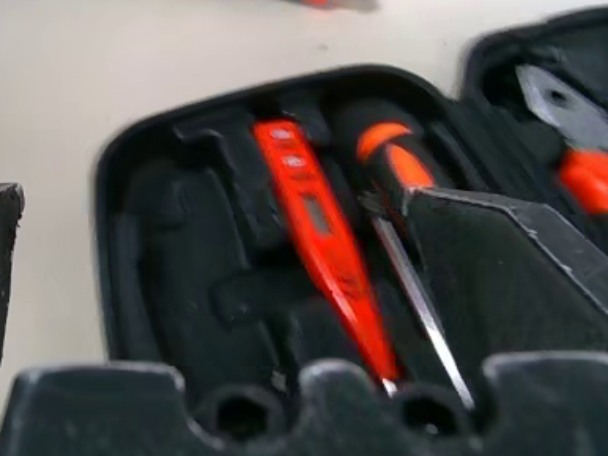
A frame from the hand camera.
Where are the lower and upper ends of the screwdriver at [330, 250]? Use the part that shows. [395, 392] and [269, 118]
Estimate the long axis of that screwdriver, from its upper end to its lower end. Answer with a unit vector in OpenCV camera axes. x=0.35, y=0.82, z=-0.45
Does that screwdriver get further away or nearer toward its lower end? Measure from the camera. nearer
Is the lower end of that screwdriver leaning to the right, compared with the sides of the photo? yes
